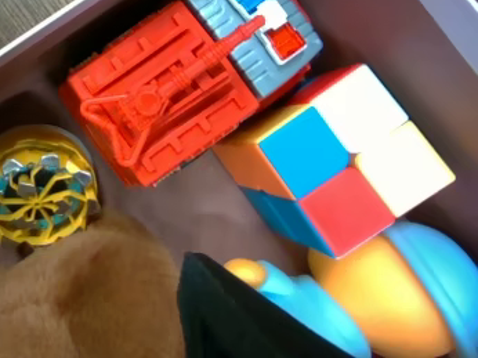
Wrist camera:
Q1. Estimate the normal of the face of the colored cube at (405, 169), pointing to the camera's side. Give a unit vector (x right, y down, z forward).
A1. x=0.34, y=0.11, z=-0.93

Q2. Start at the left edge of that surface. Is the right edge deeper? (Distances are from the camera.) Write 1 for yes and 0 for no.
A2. 1

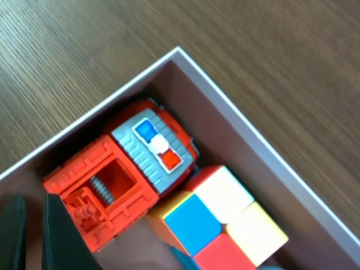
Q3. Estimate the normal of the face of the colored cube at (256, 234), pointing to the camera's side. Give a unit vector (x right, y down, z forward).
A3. x=0.32, y=-0.10, z=-0.94

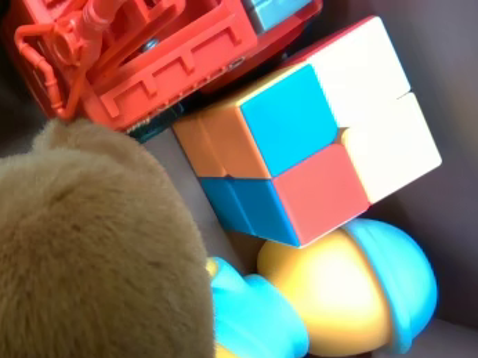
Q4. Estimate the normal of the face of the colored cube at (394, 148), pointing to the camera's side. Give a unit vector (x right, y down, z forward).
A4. x=0.46, y=0.05, z=-0.89

